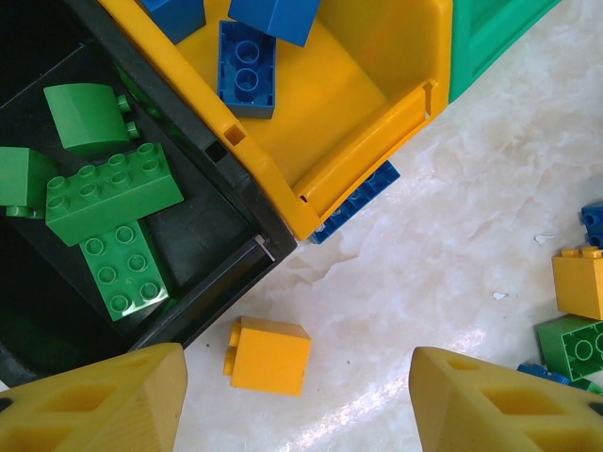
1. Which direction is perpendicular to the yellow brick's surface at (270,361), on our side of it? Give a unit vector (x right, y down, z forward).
[0.17, -0.04, -0.98]
